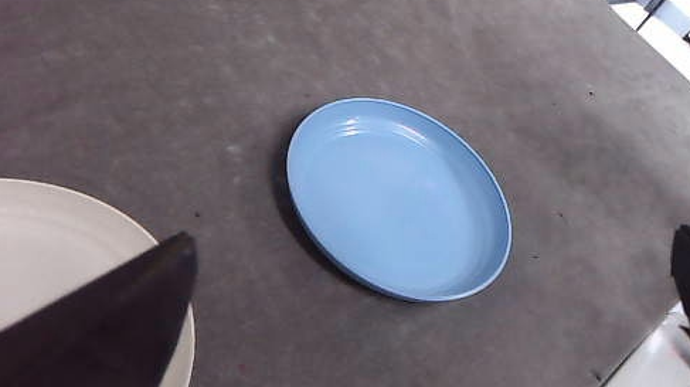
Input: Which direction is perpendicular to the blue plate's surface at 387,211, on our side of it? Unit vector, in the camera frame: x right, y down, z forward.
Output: [0.37, -0.58, -0.73]
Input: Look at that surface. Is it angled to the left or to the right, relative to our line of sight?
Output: Right.
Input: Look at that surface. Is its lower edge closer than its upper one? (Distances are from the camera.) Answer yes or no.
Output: Yes.
